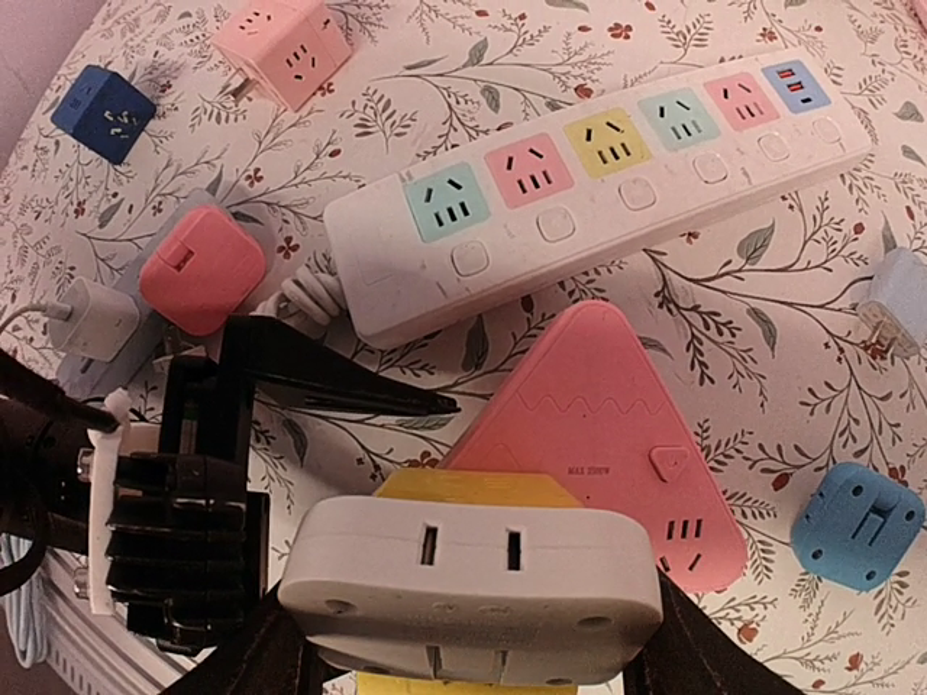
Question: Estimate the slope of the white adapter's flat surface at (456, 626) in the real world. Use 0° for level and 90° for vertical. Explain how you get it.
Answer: Normal (right, down, forward): [-0.07, 0.55, -0.83]
Up: [-0.17, -0.17, -0.97]
Result: 43 degrees

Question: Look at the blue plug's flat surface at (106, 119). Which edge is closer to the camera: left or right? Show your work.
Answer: Normal (right, down, forward): [0.84, 0.49, -0.24]
Result: the left edge

